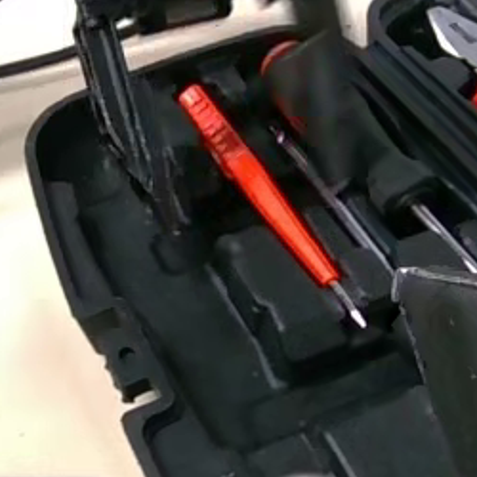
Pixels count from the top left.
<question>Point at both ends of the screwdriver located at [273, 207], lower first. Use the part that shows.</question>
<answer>[366, 326] and [183, 90]</answer>
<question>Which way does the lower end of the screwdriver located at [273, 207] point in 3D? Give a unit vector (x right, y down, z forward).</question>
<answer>x=0.49, y=0.69, z=-0.54</answer>
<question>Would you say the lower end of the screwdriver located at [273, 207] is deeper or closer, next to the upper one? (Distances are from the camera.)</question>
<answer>closer</answer>
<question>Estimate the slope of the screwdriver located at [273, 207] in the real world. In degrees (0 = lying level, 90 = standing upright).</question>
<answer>3 degrees</answer>
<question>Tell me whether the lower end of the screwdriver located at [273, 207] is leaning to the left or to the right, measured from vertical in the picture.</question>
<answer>to the right</answer>
